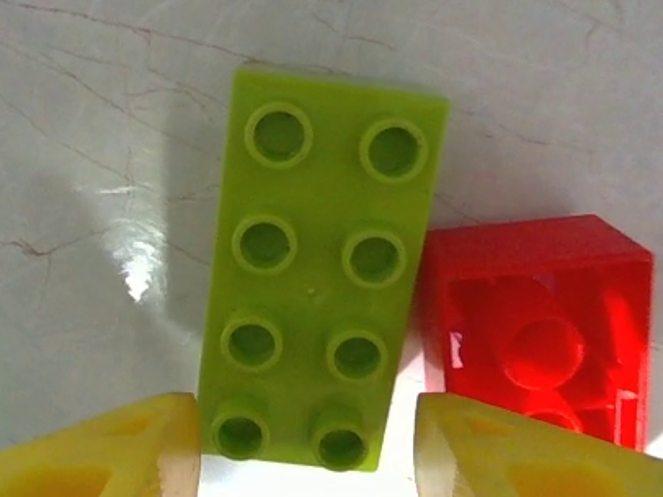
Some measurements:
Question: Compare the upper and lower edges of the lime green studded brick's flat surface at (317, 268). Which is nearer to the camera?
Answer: upper

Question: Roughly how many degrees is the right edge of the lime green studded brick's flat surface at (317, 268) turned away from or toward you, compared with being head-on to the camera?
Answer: 1 deg away

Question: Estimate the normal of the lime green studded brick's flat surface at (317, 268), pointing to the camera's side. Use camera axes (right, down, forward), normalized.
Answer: (0.03, 0.35, -0.94)

